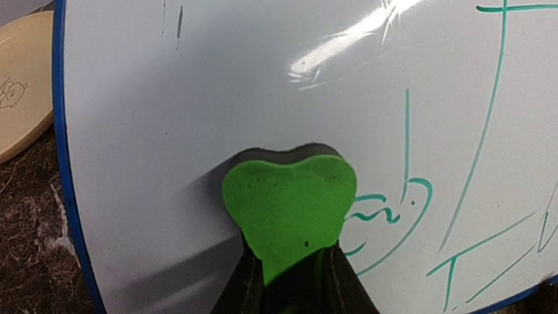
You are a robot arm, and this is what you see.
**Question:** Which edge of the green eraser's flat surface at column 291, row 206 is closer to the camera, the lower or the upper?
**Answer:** Upper

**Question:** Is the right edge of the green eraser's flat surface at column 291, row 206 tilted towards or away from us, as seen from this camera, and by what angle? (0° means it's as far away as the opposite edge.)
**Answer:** 6 degrees away

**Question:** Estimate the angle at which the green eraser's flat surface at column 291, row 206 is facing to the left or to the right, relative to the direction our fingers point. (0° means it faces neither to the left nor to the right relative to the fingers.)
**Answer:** 6 degrees right

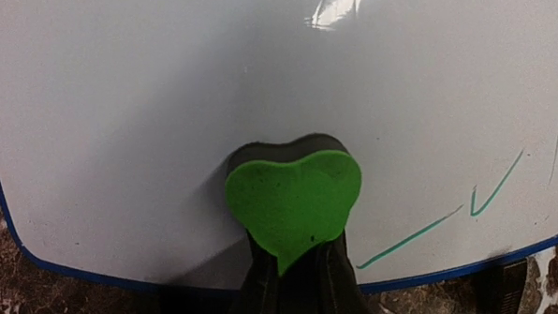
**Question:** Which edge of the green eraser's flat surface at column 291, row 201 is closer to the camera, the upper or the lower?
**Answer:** Upper

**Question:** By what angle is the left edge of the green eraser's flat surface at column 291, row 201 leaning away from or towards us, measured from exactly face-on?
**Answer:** 4 degrees towards

